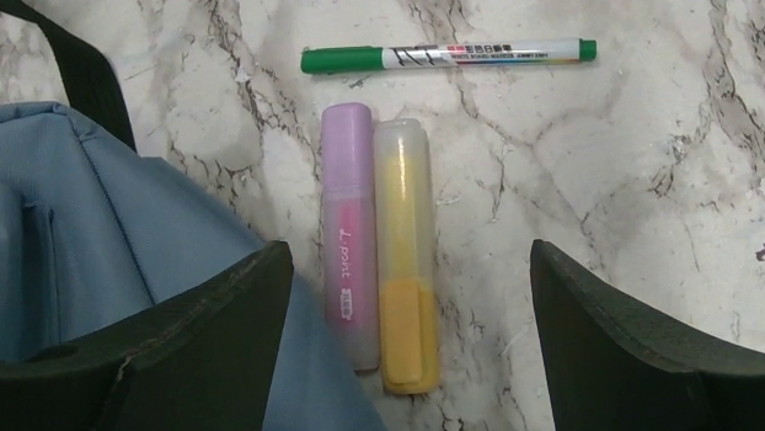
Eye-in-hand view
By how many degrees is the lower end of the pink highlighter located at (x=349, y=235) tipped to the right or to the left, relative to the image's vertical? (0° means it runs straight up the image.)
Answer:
2 degrees right
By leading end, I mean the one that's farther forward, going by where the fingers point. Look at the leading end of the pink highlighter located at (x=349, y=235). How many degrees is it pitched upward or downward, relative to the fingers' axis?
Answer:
27 degrees up
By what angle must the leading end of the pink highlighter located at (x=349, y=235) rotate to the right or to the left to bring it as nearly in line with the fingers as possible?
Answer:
Turn it 4 degrees right
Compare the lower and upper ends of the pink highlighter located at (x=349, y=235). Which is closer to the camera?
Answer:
Lower
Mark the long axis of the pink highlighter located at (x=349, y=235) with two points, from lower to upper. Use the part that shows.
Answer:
(x=354, y=371) and (x=345, y=104)
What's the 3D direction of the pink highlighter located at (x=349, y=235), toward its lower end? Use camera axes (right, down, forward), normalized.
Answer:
x=0.05, y=0.98, z=-0.17
